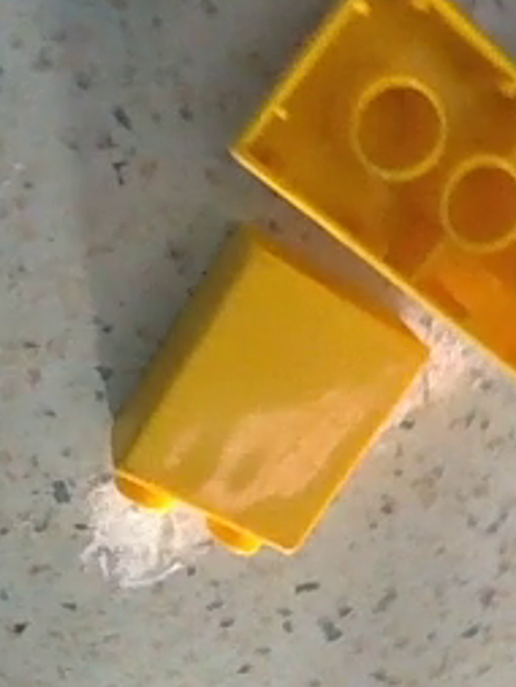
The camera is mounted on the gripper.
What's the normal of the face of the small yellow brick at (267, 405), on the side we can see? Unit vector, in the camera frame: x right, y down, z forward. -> [0.14, 0.31, -0.94]
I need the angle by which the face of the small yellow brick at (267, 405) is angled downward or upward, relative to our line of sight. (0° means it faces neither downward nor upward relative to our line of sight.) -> Downward by 22°.
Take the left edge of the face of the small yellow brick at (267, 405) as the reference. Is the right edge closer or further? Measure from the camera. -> Further.
